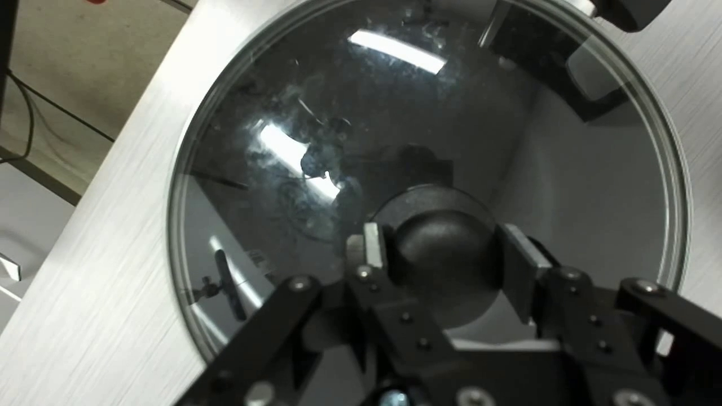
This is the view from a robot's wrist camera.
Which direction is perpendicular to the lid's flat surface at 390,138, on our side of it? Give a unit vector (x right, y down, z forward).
(-0.01, 0.12, -0.99)
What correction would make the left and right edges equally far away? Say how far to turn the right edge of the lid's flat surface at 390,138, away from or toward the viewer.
Turn it toward the viewer by 4°.
